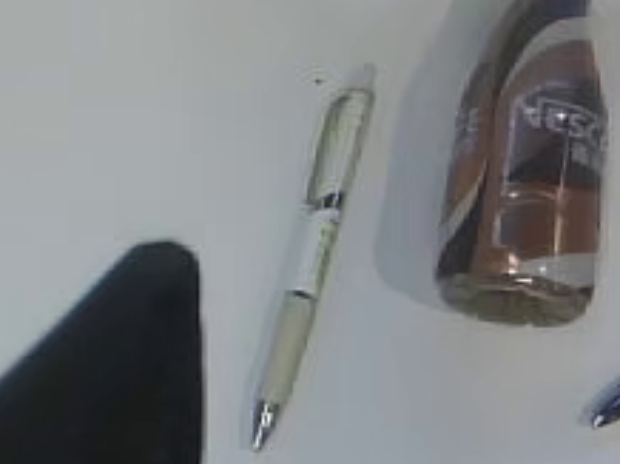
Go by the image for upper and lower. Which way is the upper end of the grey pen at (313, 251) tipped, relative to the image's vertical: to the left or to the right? to the right
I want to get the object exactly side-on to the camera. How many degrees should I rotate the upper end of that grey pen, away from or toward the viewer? turn it 16° toward the viewer
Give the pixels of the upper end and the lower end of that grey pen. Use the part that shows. (361, 64) and (261, 450)
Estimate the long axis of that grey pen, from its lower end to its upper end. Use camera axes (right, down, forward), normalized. [0.24, -0.93, 0.28]
